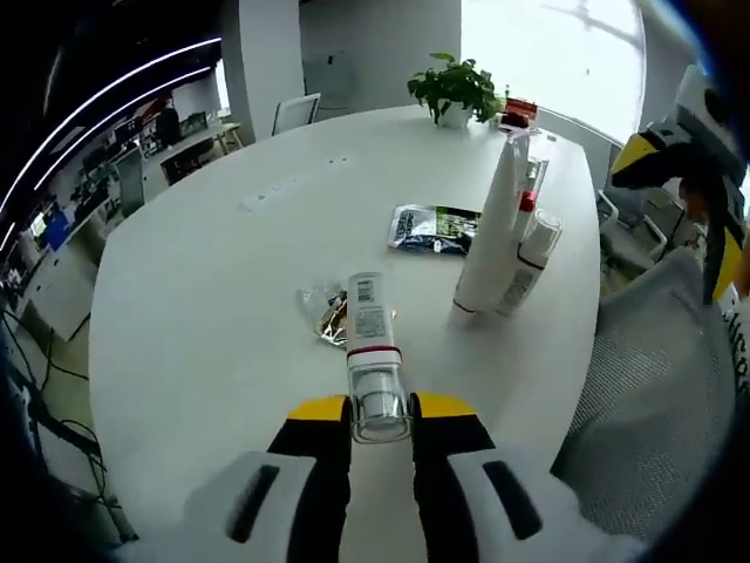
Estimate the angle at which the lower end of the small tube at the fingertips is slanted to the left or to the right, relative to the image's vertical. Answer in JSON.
{"direction": "right", "degrees": 8}

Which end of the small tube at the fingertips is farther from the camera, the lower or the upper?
Upper

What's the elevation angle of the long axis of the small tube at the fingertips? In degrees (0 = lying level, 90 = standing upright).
12 degrees

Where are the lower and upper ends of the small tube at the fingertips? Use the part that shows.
(x=384, y=442) and (x=361, y=273)

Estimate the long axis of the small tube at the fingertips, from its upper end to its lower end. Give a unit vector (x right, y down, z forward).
(0.11, 0.58, -0.81)

